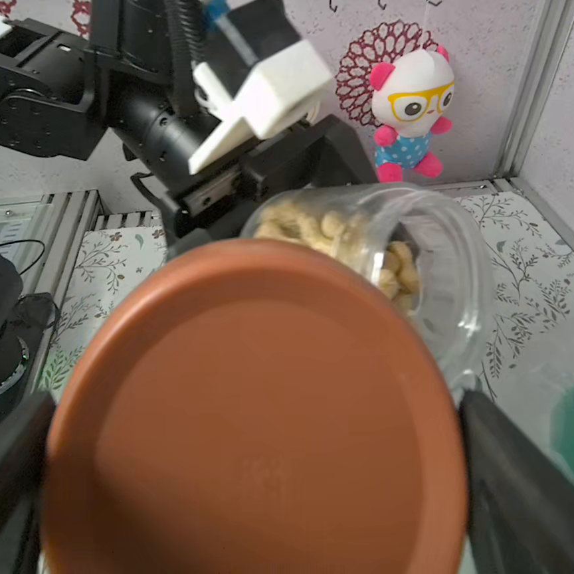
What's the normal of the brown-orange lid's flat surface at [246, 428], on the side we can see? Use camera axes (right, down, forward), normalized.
[0.10, 0.25, -0.96]
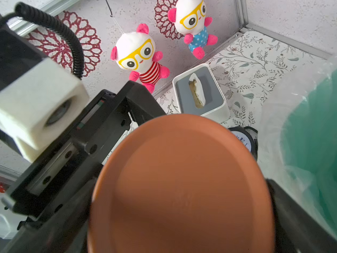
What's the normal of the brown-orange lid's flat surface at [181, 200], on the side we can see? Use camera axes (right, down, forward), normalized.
[-0.02, -0.35, -0.94]
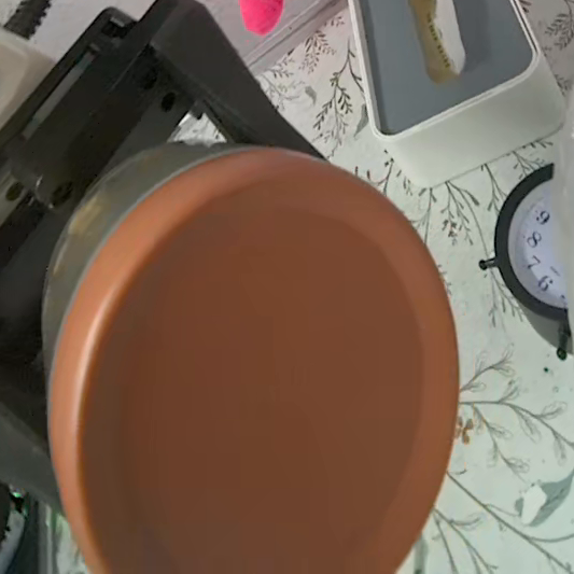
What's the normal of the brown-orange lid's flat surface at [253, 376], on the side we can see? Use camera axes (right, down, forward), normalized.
[0.38, 0.32, -0.87]
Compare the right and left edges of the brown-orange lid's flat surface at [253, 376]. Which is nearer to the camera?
the left edge
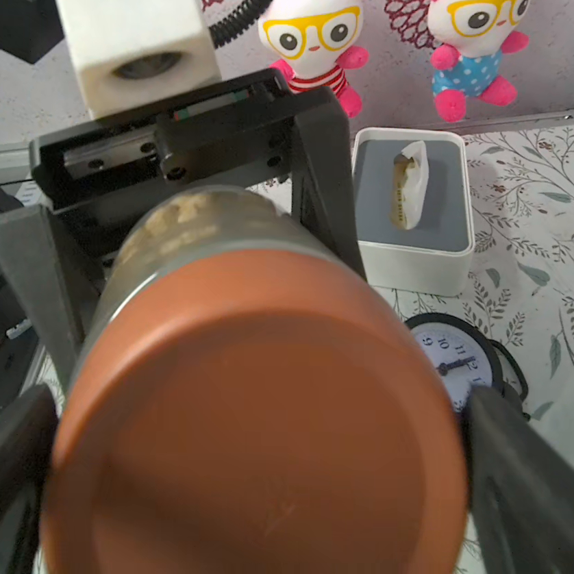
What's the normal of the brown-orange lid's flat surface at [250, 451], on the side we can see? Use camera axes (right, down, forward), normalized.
[0.17, 0.39, -0.90]
